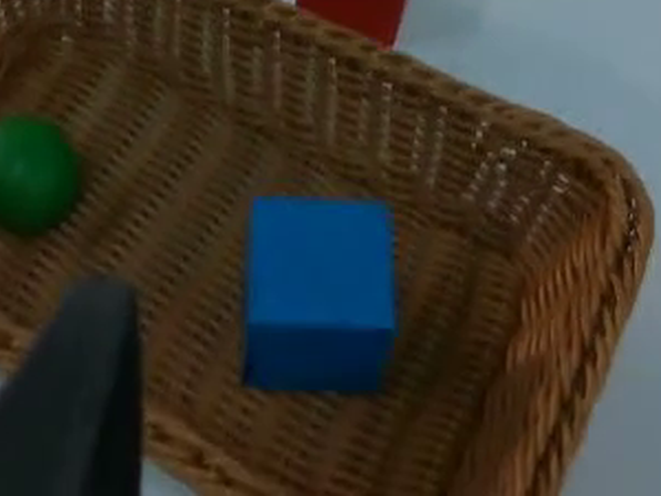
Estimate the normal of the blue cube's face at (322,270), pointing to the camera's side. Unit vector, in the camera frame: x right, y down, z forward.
[0.12, -0.50, -0.86]

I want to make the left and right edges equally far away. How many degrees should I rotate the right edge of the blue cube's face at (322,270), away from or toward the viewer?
turn it toward the viewer by 8 degrees

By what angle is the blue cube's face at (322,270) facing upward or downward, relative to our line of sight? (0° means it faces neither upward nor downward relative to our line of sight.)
upward by 29 degrees

